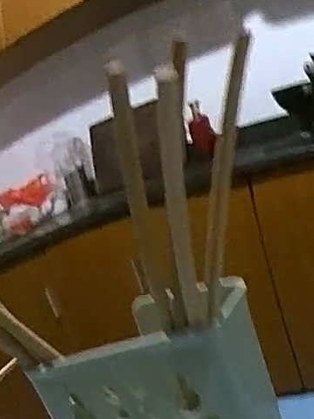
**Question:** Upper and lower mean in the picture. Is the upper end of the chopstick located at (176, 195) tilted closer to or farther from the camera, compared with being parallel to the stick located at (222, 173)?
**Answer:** closer

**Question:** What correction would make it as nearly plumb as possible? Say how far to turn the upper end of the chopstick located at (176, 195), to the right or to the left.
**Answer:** turn it left by 8°

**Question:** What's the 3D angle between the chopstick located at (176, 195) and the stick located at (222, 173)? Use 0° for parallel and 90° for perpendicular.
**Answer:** 19°

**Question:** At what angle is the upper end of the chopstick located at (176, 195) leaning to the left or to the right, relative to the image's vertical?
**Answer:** left by 6°

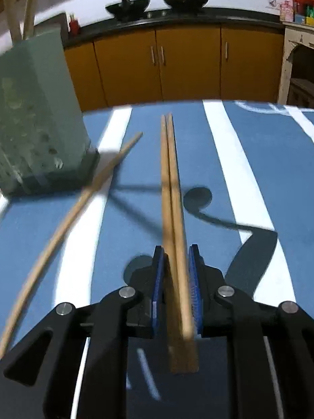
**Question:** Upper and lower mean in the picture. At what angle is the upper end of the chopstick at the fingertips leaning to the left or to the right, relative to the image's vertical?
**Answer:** left by 4°

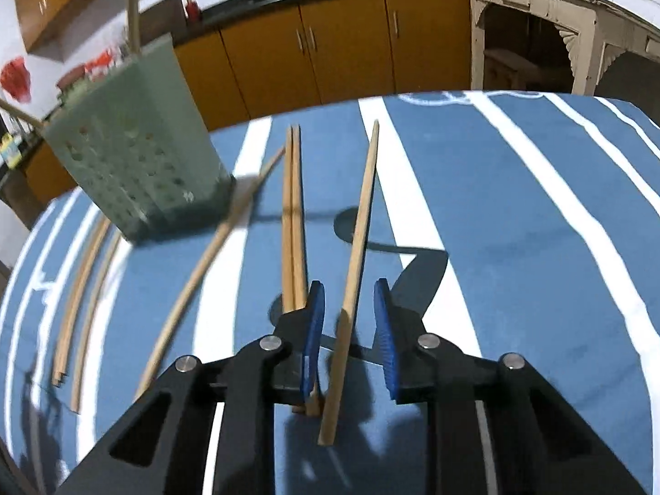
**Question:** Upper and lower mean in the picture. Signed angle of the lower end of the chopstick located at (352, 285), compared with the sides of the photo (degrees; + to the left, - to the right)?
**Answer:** 9

